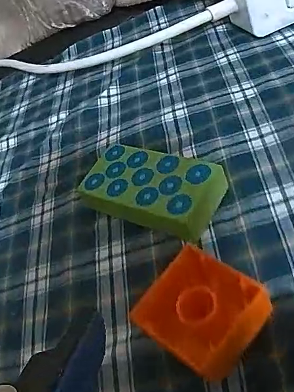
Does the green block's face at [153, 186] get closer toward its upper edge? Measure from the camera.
Nope.
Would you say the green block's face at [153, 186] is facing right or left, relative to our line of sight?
Left.
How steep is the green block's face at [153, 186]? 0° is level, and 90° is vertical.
1 deg.
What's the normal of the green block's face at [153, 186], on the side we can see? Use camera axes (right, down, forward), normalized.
(-0.36, -0.60, -0.71)
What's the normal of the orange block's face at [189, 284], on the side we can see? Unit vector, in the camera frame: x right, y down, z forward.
(-0.37, -0.57, -0.73)
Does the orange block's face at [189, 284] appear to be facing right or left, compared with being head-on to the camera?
Left.
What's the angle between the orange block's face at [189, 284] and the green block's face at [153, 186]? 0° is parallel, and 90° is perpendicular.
2 deg.
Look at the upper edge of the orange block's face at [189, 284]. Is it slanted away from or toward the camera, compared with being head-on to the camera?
Away.
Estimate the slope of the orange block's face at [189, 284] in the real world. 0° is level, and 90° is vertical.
2 deg.
